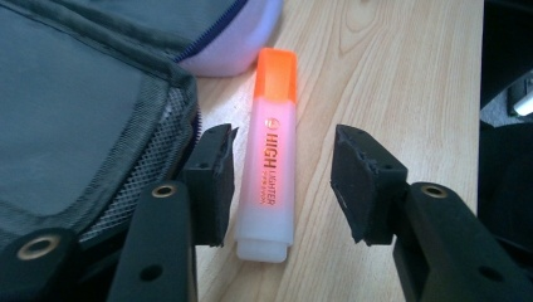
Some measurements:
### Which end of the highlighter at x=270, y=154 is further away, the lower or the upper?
upper

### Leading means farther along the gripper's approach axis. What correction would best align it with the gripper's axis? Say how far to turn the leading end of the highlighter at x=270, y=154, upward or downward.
turn it 43° down

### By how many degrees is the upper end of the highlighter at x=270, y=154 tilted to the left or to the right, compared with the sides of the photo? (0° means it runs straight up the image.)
4° right

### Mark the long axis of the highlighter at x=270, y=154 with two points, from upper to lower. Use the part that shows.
x=278, y=49 and x=263, y=261

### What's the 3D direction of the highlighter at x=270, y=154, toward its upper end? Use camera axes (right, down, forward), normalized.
[0.07, -0.87, 0.48]

